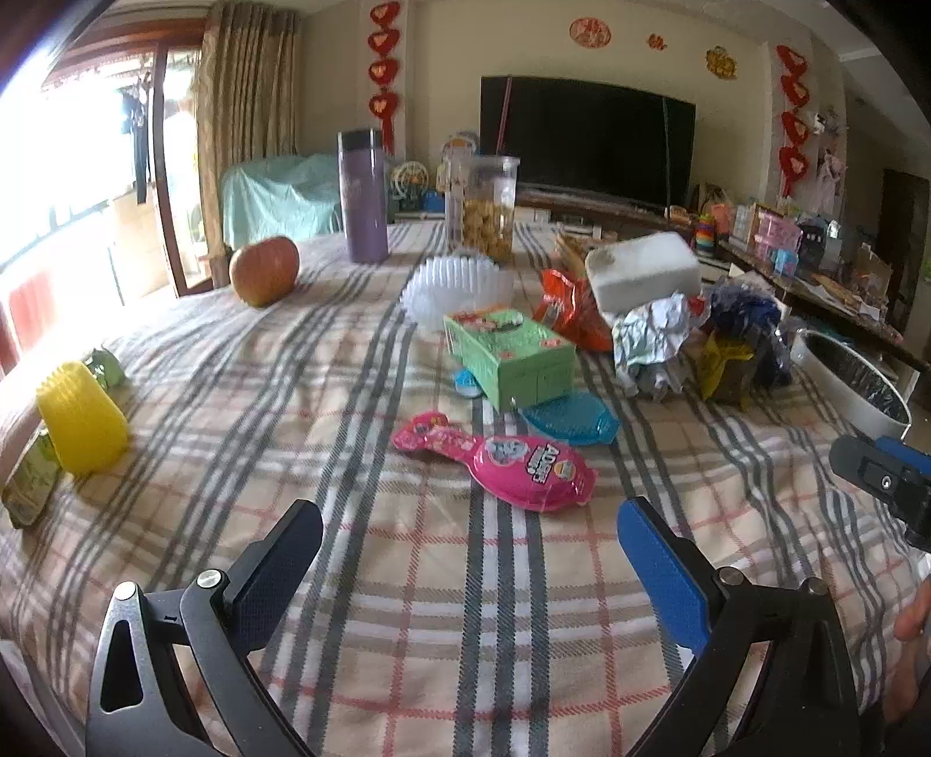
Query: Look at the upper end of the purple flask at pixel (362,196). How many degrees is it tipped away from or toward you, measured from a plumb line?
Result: Away by 3 deg.
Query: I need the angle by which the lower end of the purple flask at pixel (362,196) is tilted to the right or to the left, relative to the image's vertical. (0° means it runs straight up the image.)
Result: Right by 3 deg.
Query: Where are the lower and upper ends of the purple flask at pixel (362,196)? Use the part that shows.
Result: (367,264) and (360,129)
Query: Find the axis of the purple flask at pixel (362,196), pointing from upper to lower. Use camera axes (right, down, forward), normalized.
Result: [0.00, 0.85, 0.53]
